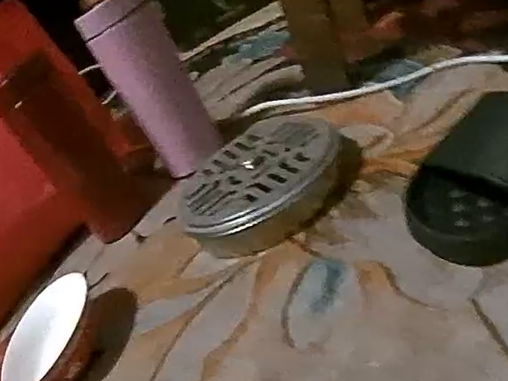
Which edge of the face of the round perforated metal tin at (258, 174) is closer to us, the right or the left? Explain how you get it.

Normal (right, down, forward): (-0.44, -0.75, -0.50)
Result: Right

